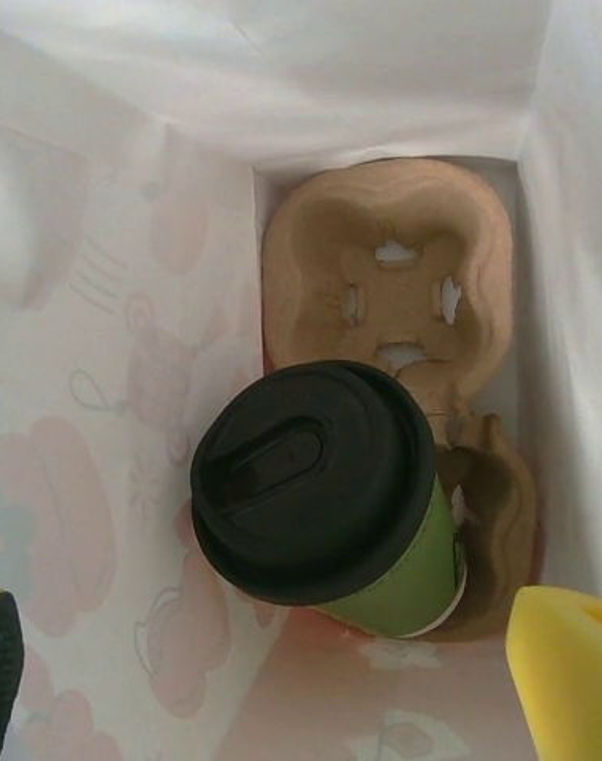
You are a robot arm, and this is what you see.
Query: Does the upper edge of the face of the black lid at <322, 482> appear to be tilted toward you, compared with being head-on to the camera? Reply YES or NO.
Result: NO
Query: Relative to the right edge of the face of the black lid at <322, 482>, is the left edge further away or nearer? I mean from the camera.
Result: further away
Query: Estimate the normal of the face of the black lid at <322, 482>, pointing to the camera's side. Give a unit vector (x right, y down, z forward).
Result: (-0.34, -0.32, -0.89)
